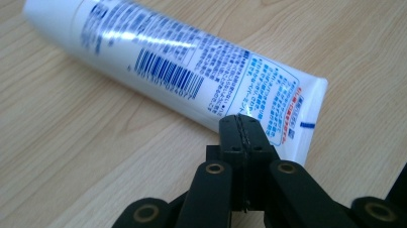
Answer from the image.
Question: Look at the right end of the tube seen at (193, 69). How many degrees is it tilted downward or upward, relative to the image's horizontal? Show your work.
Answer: Ends: right (325, 122); left (25, 1)
Result: down by 22 degrees

